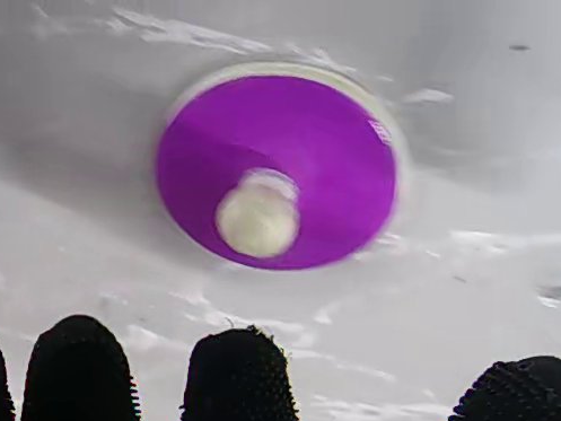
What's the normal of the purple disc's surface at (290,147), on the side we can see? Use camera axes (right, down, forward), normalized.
x=-0.21, y=0.64, z=-0.74
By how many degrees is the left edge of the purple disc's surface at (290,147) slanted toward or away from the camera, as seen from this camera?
14 degrees away.
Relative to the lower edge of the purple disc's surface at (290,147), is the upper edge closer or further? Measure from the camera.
Closer.
